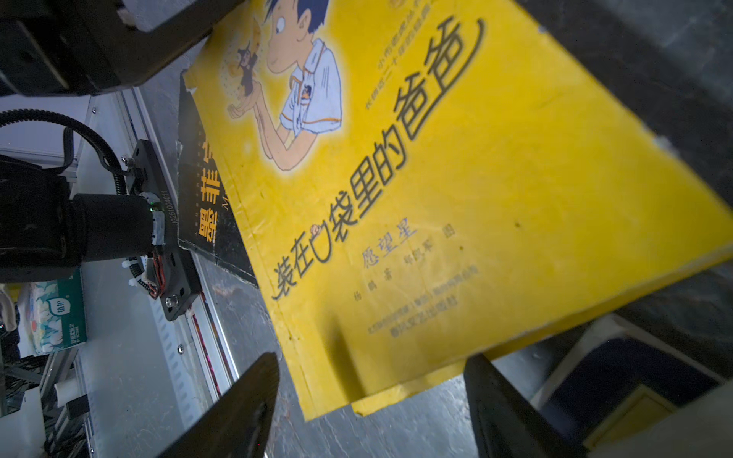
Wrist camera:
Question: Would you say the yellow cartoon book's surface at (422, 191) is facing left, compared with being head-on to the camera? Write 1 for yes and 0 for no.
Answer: 1

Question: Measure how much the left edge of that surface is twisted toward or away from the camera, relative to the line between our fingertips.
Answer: 36 degrees away.

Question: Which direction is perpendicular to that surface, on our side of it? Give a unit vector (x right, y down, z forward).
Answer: x=-0.59, y=0.05, z=-0.81

